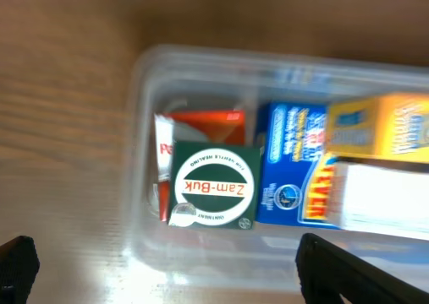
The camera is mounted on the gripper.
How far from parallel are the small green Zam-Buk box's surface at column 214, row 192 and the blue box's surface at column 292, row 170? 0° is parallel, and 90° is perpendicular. 4°.
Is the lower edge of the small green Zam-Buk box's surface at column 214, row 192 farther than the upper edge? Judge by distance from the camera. Yes.
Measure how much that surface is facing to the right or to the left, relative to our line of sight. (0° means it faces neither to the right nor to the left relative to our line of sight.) 9° right.
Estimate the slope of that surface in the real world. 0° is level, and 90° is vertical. 4°.
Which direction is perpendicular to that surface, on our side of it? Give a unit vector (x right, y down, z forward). x=0.16, y=0.08, z=-0.98
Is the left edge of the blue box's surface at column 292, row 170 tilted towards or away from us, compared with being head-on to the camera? Towards.
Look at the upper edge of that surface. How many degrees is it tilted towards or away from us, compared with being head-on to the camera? 6° towards.
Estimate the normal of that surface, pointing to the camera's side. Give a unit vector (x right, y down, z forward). x=0.20, y=0.03, z=-0.98
